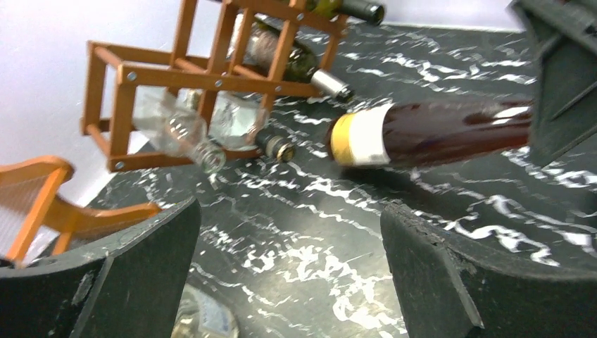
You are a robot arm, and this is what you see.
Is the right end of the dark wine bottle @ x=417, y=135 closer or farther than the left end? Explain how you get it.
Ends: right x=532, y=125; left x=325, y=143
Axis, left to right (right, down, forward): x=0.77, y=-0.02, z=-0.64
Result: closer
